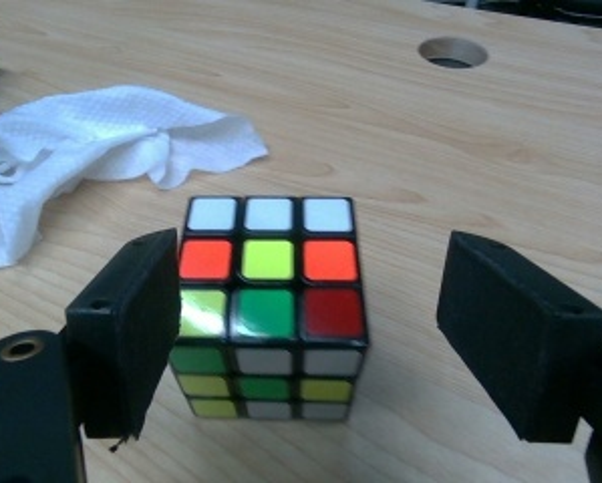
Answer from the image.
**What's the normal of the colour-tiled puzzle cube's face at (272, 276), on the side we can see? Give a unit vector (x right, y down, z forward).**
(0.01, -0.64, -0.77)

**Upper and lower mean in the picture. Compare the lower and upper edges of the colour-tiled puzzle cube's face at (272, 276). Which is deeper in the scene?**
Upper

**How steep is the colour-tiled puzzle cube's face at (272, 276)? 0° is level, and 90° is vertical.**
1°

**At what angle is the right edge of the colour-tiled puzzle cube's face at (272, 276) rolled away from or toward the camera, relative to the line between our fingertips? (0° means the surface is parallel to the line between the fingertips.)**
3° toward

